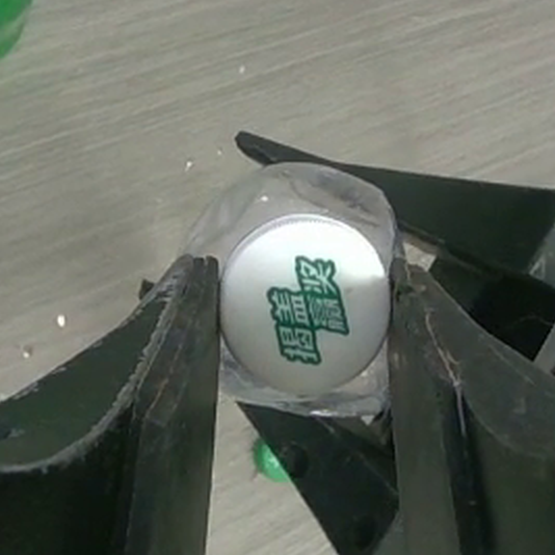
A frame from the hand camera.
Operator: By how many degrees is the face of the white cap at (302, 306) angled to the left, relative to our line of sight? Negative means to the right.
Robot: 4
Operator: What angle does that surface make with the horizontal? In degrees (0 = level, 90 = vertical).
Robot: 35°
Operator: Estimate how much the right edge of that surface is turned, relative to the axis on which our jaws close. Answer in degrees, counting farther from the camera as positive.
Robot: -3
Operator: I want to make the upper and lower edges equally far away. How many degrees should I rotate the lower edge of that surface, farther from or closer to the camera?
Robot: Turn it 23° closer to the camera
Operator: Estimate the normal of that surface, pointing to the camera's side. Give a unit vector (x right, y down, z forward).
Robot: [-0.10, 0.35, -0.93]
